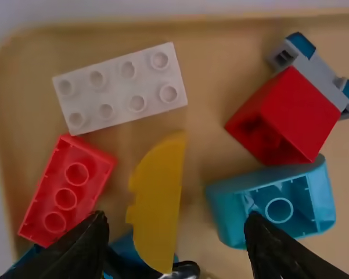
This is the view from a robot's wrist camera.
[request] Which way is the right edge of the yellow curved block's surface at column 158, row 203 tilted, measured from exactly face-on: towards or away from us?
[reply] Towards.
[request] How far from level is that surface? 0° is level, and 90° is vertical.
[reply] 3°.
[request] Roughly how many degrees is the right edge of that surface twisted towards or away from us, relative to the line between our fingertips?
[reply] 6° towards.
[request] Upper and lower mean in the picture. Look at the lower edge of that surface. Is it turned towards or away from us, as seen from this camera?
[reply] Away.
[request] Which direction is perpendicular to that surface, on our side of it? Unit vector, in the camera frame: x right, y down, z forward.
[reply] x=-0.10, y=0.14, z=-0.98
